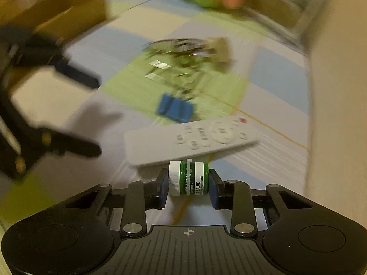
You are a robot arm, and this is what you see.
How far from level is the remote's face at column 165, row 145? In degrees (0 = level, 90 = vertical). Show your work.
Normal (right, down, forward): (0.15, -0.51, -0.85)
Up: (0.12, -0.53, -0.84)
Result: 3 deg
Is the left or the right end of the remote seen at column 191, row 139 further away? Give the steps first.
Ends: right column 256, row 126; left column 126, row 151
Axis, left to right (right, down, forward): (0.93, -0.17, 0.33)
Result: Right
